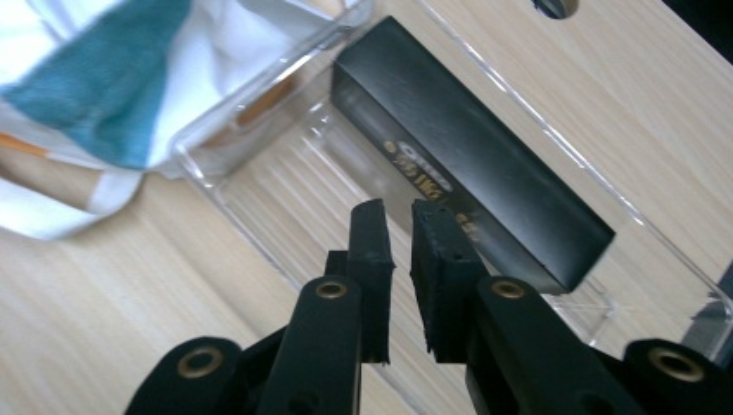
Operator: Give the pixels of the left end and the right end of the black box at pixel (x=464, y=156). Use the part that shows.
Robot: (x=349, y=43) and (x=587, y=278)
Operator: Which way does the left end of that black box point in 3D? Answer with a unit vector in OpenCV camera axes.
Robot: x=-0.70, y=-0.71, z=0.04
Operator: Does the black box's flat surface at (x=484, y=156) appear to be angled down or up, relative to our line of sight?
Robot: Up.
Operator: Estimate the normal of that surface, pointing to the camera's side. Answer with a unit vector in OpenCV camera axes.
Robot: x=0.14, y=-0.18, z=-0.97
